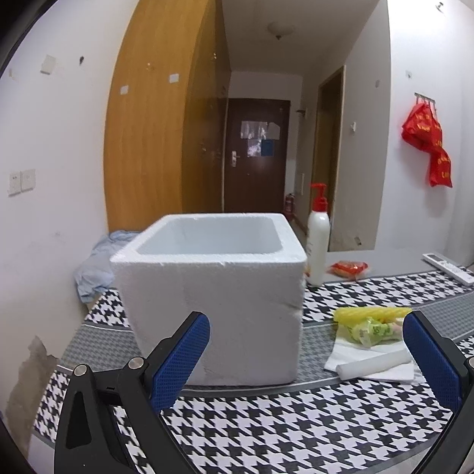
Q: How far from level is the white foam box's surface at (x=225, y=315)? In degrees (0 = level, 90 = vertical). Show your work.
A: Normal (right, down, forward): [-0.03, 0.32, -0.95]
Up: [-0.04, -0.95, -0.31]
Result: 90 degrees
